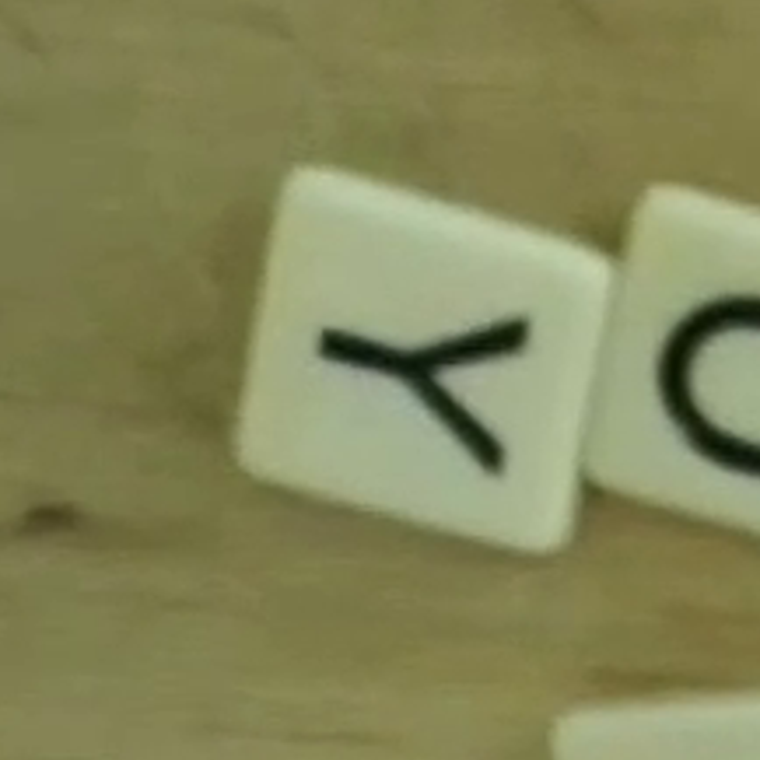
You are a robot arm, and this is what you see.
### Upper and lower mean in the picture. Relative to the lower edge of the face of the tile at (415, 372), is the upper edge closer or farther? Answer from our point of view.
closer

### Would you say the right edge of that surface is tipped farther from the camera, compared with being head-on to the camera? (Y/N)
N

